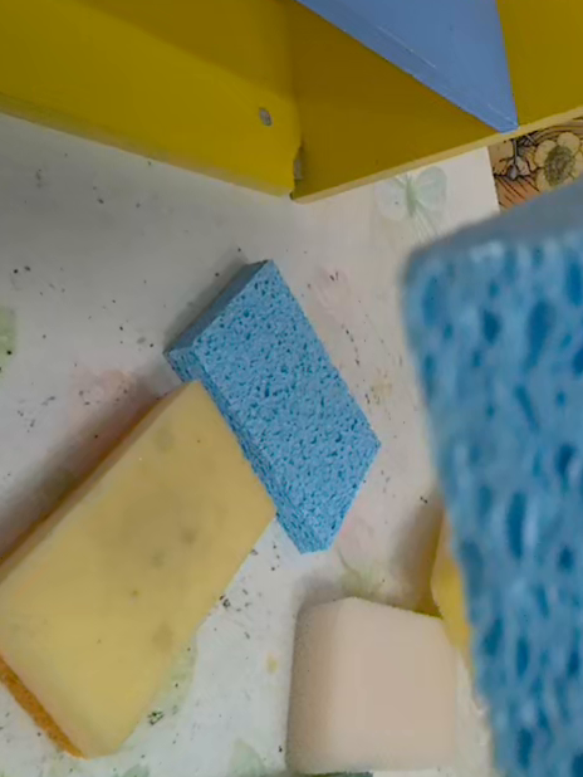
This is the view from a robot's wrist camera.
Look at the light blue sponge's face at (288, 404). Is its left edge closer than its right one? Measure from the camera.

yes

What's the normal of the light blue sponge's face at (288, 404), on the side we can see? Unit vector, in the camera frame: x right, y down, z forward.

x=0.78, y=-0.18, z=-0.60

